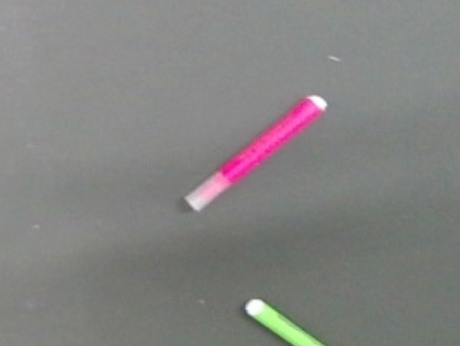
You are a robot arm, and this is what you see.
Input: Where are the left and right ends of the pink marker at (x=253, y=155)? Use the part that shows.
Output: (x=188, y=208) and (x=322, y=98)
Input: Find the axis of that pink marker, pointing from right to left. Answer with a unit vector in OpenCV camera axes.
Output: [-0.76, 0.64, -0.11]
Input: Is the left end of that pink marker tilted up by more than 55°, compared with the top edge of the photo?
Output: no
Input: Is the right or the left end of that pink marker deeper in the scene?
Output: the right end
